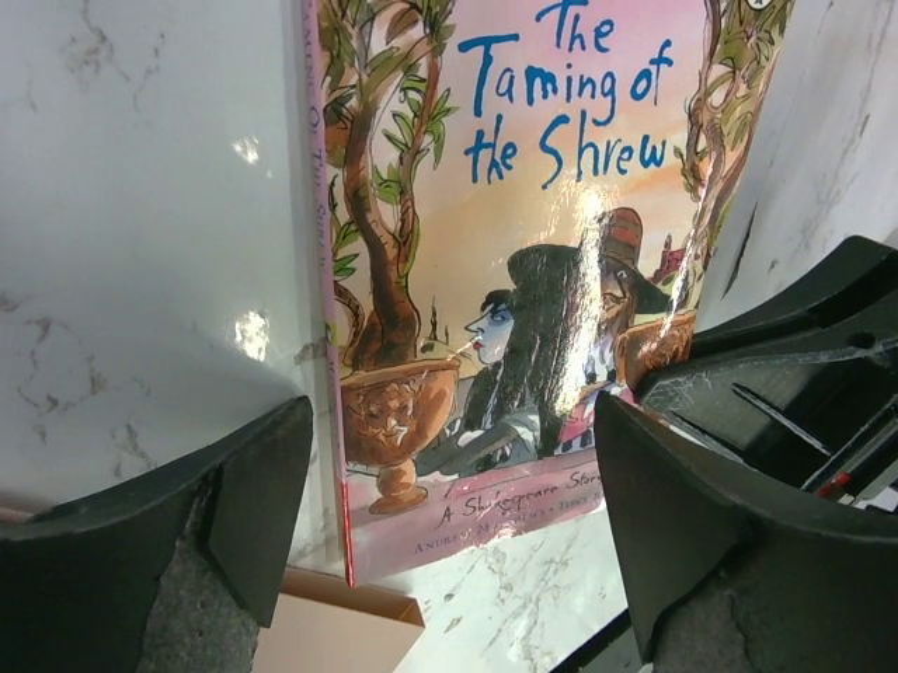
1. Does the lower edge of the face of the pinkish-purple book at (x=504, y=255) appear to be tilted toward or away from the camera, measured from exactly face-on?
Away
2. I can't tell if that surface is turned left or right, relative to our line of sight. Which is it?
Right
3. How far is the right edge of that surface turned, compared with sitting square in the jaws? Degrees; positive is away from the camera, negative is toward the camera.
22
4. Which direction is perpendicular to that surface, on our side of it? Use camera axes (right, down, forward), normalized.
(0.37, 0.43, -0.82)
